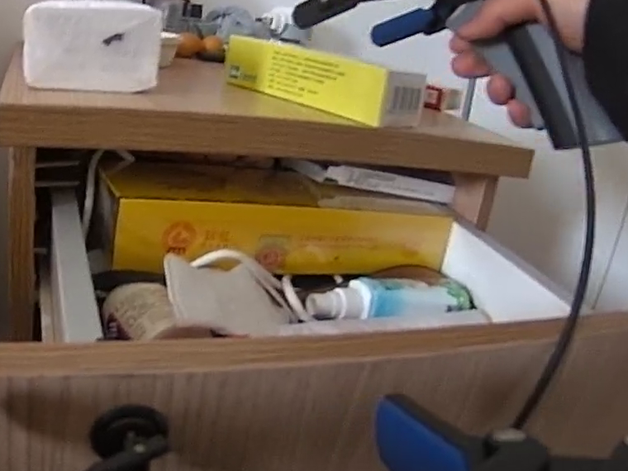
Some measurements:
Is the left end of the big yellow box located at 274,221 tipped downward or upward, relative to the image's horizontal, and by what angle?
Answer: 7 deg upward
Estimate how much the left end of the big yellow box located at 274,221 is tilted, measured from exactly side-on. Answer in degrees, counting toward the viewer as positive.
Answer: 28
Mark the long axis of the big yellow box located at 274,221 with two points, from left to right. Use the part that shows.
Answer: 97,200 and 450,245
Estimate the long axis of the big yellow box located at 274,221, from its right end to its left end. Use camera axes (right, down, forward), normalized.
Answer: (-0.87, -0.10, -0.49)
